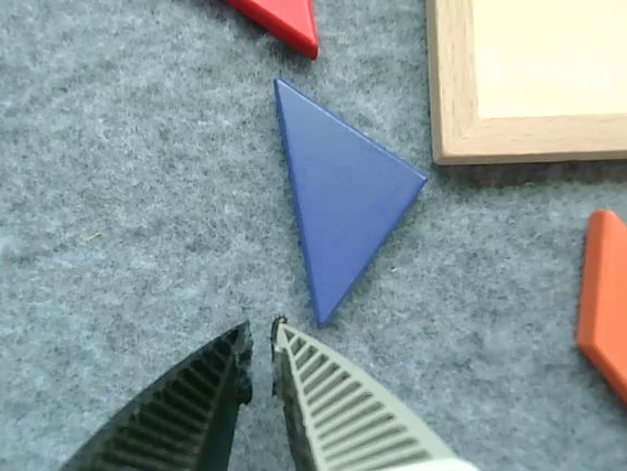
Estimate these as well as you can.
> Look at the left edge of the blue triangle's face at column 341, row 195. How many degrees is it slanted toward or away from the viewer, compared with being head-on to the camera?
4 degrees toward the viewer
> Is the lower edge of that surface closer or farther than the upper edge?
Closer
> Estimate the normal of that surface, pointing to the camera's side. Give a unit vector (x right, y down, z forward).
[0.01, -0.10, -0.99]
